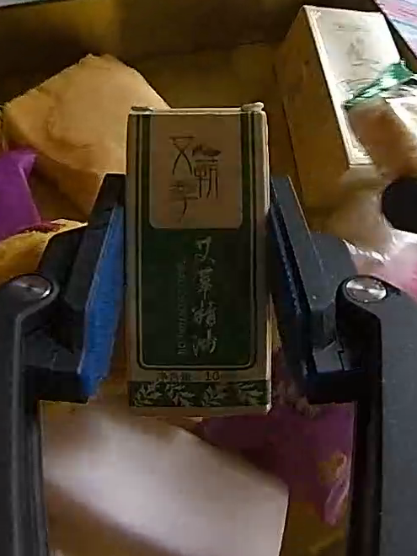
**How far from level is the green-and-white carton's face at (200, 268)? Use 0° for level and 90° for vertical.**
27 deg

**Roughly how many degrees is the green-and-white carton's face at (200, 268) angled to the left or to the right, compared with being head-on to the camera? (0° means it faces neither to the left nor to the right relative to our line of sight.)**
1 deg to the left

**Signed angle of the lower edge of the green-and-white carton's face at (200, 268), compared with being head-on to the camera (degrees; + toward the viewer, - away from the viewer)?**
-4

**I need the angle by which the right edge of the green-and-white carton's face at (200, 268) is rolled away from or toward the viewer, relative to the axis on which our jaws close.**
3 deg toward the viewer

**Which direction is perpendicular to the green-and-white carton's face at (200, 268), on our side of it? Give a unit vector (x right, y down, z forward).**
x=-0.01, y=0.09, z=-1.00

